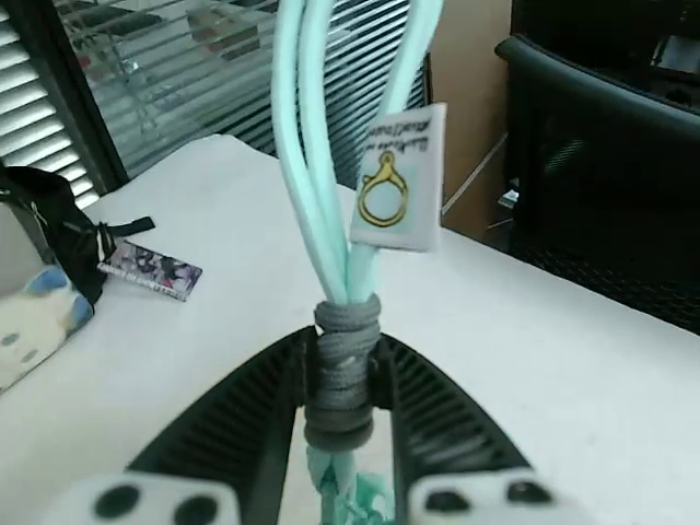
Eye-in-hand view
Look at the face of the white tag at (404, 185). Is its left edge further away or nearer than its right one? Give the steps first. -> Normal (right, down, forward): x=-0.70, y=-0.04, z=-0.71
Result: further away
